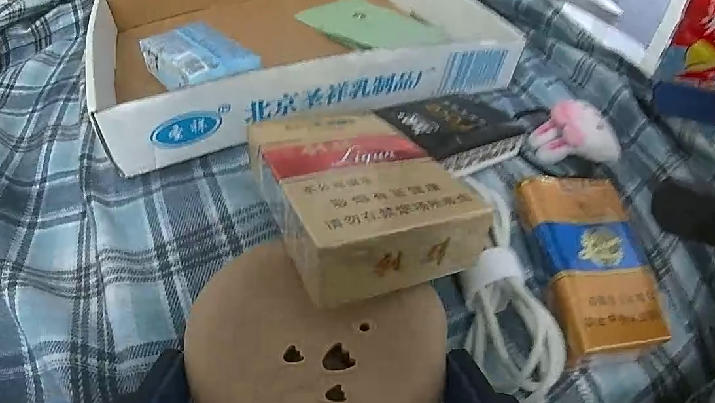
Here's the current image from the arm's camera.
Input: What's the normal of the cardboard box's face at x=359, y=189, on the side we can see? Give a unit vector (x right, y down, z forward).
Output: [0.09, -0.83, -0.55]
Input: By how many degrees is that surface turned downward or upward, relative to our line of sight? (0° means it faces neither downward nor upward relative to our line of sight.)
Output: 58° upward
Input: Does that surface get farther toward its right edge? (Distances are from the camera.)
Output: yes
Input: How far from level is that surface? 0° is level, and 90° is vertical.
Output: 16°
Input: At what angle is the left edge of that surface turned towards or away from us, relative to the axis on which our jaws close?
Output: 1° towards us
